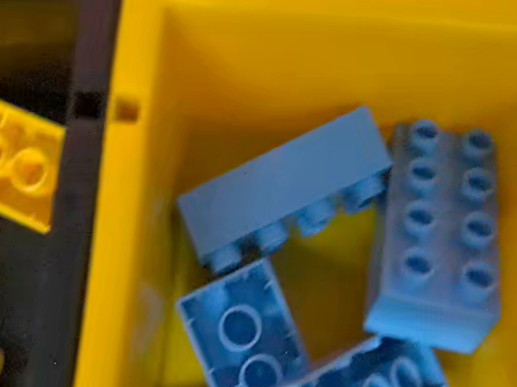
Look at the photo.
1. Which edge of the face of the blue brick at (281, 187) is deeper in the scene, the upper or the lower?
upper
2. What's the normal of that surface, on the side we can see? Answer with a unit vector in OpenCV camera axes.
x=0.03, y=-0.26, z=-0.97
